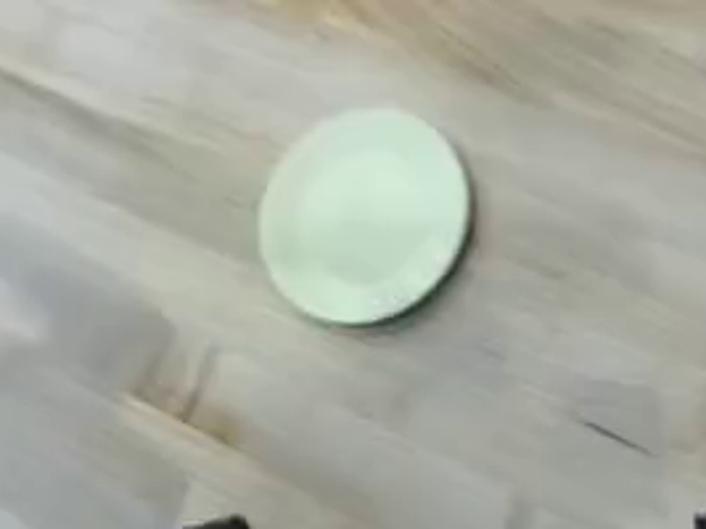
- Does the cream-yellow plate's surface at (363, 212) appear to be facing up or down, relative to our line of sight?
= Up
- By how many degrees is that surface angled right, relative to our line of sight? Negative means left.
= -26
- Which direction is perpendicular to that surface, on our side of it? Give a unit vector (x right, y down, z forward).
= x=-0.43, y=-0.31, z=-0.85
